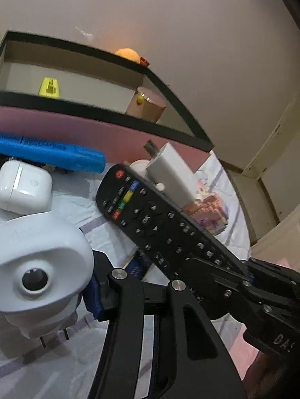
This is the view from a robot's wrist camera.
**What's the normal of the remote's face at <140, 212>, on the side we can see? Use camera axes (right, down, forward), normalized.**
x=-0.42, y=0.06, z=-0.91

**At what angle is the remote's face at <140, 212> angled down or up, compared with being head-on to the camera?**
down by 6°

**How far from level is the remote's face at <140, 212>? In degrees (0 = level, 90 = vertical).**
74°

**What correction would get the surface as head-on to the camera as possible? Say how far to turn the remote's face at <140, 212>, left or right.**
turn it right by 27°

